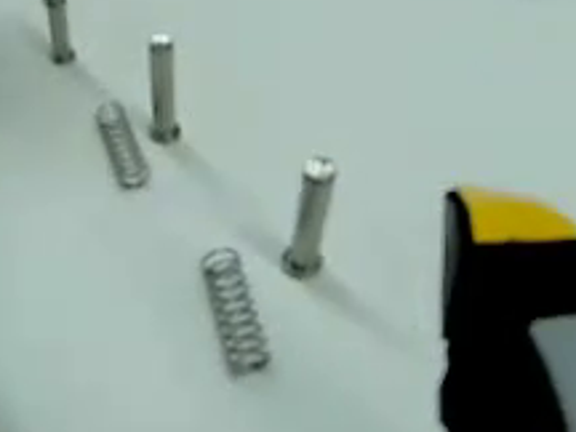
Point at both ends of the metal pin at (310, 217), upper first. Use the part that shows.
(322, 158) and (298, 276)

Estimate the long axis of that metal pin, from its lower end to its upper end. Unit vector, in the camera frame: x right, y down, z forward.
x=0.09, y=-0.65, z=-0.76

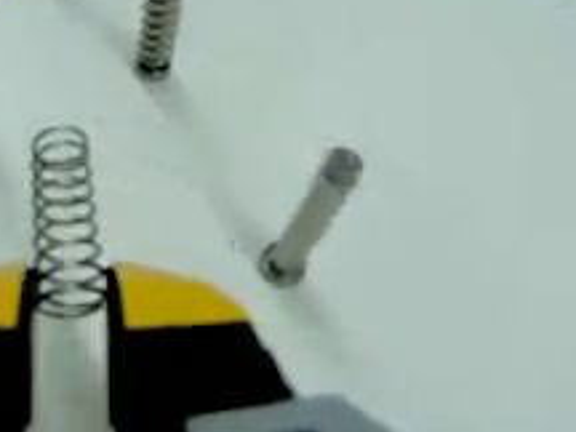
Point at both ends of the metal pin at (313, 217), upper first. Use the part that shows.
(353, 150) and (270, 281)

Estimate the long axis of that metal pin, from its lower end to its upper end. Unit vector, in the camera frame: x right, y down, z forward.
x=0.30, y=-0.54, z=-0.79

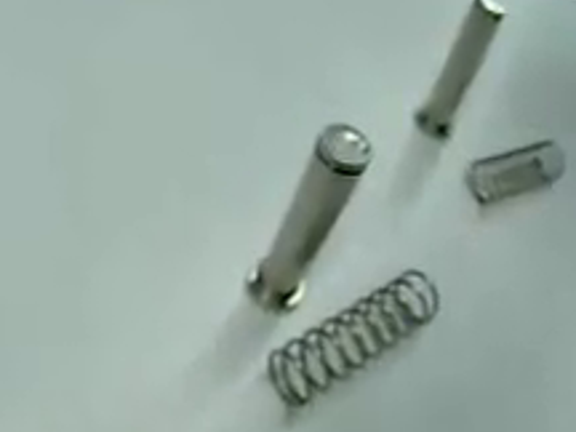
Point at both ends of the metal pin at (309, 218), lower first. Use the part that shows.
(262, 307) and (352, 127)

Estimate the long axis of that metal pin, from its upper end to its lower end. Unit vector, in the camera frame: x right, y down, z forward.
x=-0.27, y=0.57, z=0.77

